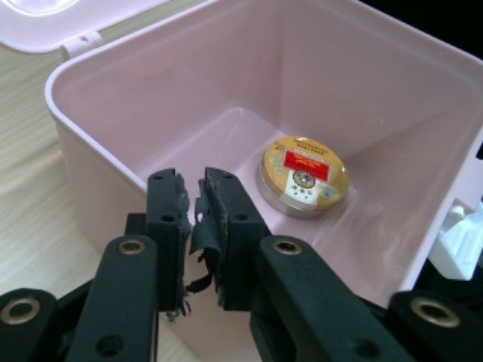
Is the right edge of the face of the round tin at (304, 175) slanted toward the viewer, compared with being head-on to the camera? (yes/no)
no
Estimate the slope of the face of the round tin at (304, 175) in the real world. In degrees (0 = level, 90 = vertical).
2°
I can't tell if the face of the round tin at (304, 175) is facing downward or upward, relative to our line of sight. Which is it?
up
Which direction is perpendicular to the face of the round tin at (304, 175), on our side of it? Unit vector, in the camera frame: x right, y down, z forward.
(0.26, -0.56, -0.79)
